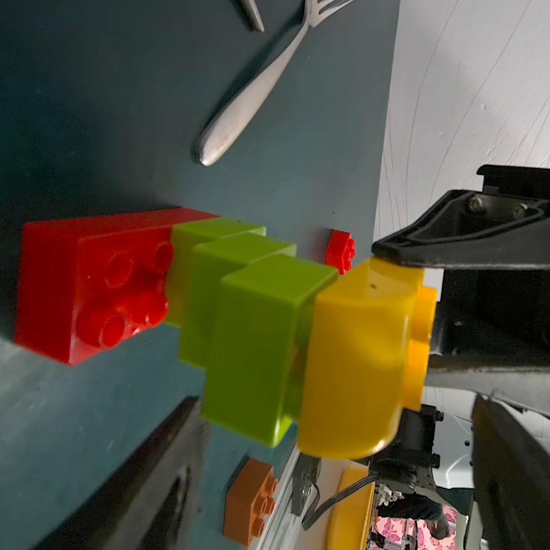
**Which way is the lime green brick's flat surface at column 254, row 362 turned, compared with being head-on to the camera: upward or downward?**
Downward

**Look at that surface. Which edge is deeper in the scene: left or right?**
The left edge

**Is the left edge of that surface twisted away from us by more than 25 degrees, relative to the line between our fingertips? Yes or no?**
No

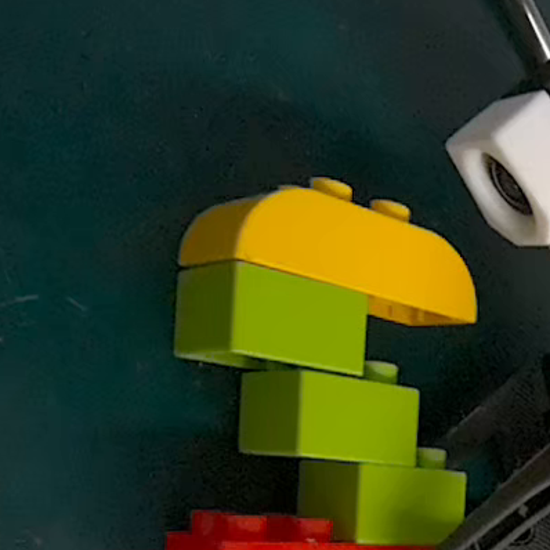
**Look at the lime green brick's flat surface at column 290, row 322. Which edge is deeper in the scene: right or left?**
The right edge

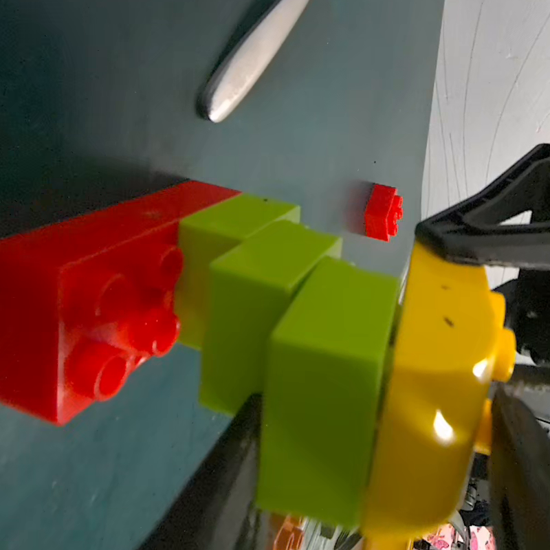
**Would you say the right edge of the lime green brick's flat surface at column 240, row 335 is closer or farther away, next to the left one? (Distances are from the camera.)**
Closer

